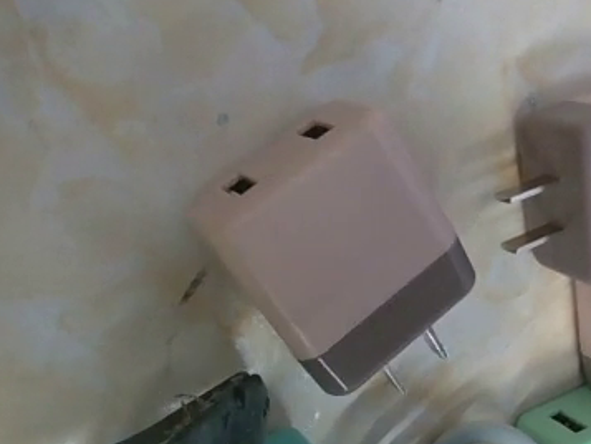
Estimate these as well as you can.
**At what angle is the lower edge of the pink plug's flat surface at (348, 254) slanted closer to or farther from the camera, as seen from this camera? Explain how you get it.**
Normal (right, down, forward): (0.29, 0.15, -0.95)
Result: 12° farther from the camera

